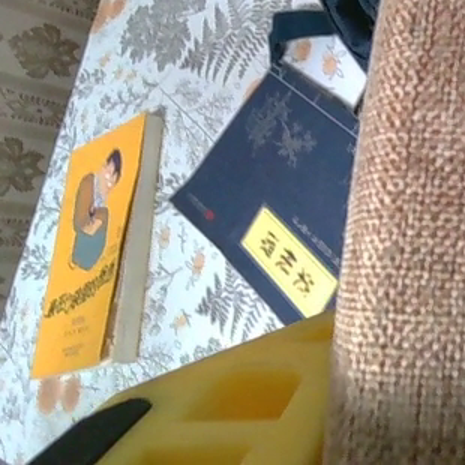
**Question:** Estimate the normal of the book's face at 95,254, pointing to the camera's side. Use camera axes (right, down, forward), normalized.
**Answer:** [-0.84, -0.15, -0.52]

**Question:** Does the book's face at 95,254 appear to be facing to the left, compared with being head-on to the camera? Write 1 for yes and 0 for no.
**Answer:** 1

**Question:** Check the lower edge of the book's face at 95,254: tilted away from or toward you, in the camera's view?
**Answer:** toward

